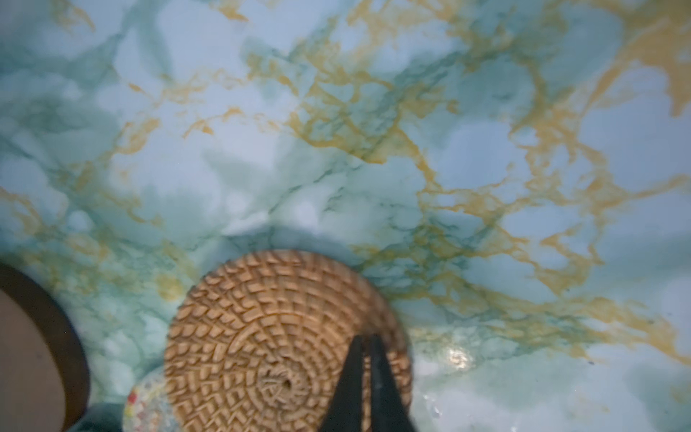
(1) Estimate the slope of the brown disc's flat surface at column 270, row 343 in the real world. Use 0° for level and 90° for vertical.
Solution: 5 degrees
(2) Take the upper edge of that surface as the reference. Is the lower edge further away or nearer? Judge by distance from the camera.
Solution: Further away
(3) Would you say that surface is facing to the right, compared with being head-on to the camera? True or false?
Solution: False
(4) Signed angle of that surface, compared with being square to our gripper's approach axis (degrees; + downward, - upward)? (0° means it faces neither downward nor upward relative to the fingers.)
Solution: -19
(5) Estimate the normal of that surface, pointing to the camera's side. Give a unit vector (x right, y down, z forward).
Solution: x=-0.13, y=0.15, z=-0.98
